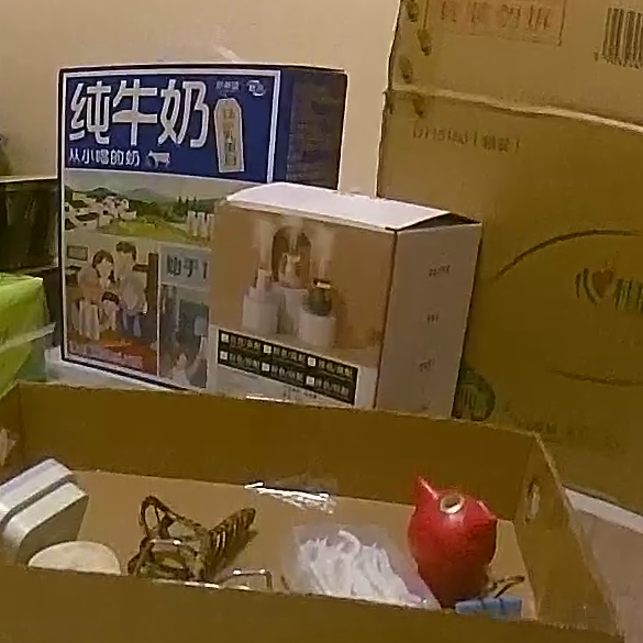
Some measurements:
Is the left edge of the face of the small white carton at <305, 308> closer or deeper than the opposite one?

Deeper.

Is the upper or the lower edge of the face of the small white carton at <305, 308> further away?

Lower.

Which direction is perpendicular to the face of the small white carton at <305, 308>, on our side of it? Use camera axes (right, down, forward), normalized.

(-0.53, 0.17, -0.83)

